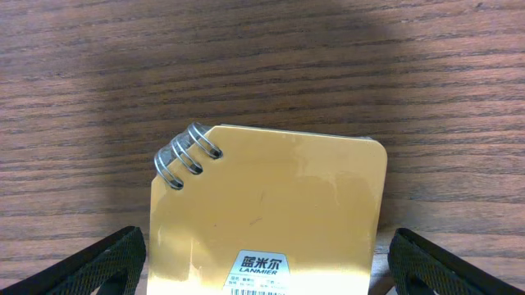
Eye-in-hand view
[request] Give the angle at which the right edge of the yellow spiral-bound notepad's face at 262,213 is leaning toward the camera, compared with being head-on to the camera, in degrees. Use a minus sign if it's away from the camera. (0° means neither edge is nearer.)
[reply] 0
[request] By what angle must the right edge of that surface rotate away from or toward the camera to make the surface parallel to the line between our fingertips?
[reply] 0 deg
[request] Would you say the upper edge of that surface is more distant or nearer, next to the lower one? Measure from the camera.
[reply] nearer
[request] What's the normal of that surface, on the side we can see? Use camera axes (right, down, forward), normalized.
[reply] [0.00, 0.10, -0.99]
